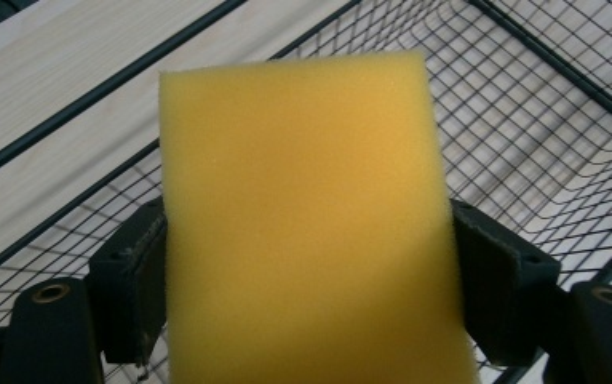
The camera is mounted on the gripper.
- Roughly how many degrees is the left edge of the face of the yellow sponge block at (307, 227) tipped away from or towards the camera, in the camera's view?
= 5 degrees towards
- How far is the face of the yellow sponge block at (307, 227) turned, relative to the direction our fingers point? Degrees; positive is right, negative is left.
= 0
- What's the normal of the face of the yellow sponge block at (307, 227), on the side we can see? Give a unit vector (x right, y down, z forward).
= (0.09, -0.14, -0.99)
